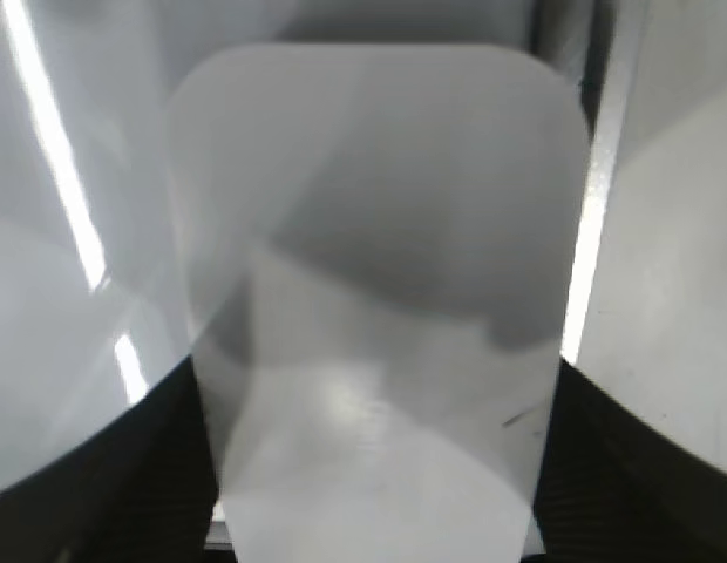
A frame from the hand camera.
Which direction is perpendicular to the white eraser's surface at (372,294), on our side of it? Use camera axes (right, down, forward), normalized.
(-0.06, 0.42, -0.91)
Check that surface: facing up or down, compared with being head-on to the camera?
down
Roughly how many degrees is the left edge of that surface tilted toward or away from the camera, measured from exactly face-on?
3 degrees away
